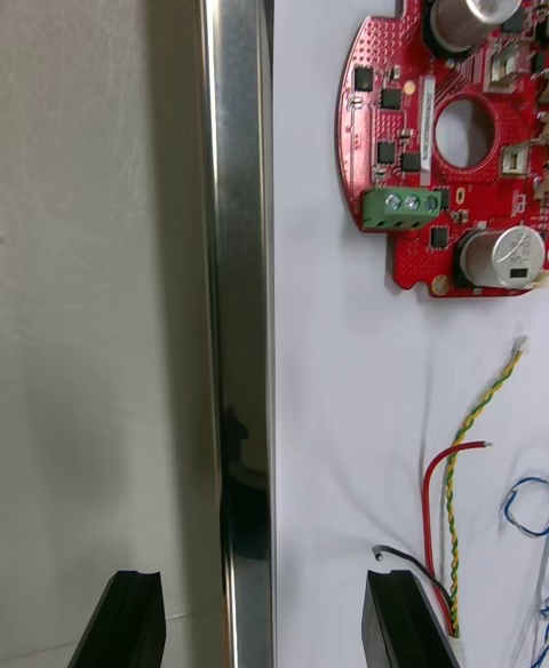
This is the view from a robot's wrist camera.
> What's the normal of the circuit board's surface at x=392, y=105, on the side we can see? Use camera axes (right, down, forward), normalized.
x=0.20, y=0.13, z=-0.97
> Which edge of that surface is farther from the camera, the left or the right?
Right.
